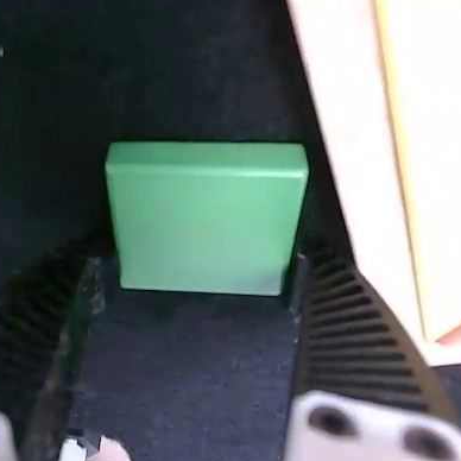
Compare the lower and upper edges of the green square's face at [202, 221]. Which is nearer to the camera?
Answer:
the upper edge
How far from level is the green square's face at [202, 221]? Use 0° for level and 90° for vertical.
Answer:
1 deg
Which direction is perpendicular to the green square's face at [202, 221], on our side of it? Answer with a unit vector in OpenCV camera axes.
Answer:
(0.01, 0.73, -0.68)
